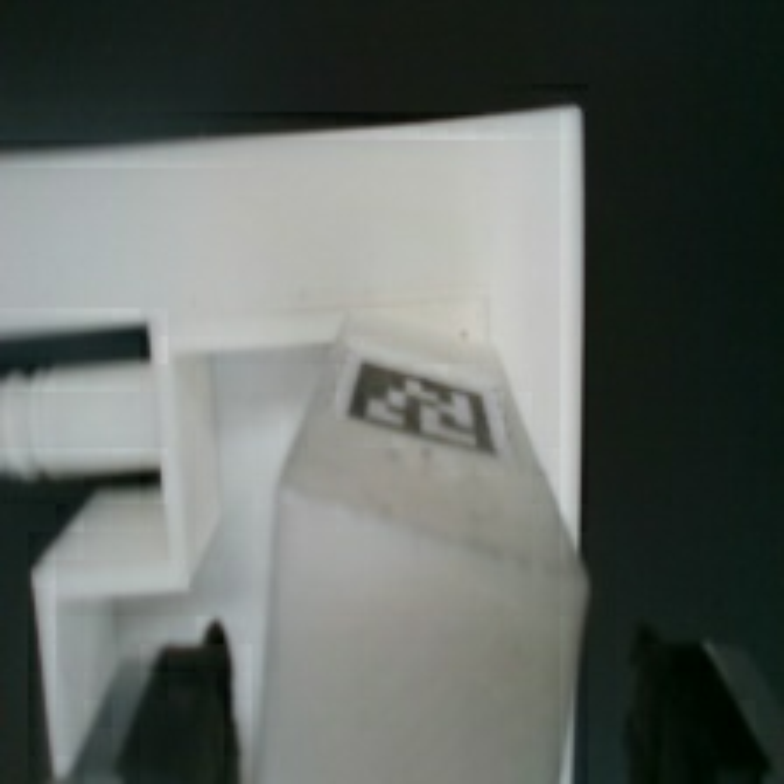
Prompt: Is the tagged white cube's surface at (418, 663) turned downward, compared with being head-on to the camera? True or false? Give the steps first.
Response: Normal (right, down, forward): (0.02, 0.21, -0.98)
Result: True.

